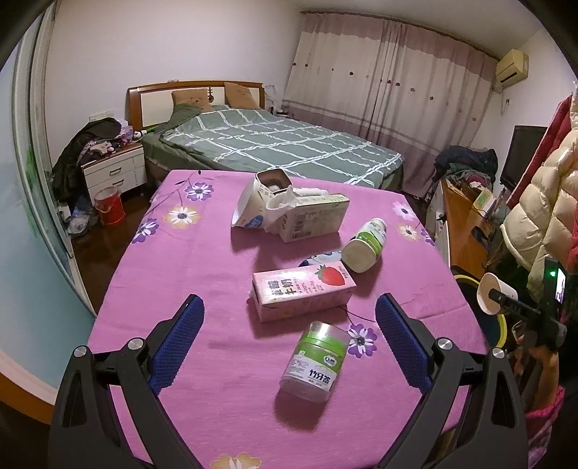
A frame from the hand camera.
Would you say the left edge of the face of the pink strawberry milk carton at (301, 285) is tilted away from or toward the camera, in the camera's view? Toward
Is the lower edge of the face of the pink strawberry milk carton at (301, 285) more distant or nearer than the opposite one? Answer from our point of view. Nearer
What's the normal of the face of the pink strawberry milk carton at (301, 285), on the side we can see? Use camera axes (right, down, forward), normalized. x=0.13, y=-0.79, z=-0.60
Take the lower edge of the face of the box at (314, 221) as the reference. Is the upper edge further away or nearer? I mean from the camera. Nearer
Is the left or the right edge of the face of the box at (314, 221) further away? Right
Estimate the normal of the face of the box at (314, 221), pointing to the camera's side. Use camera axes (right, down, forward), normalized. x=0.44, y=0.61, z=-0.66
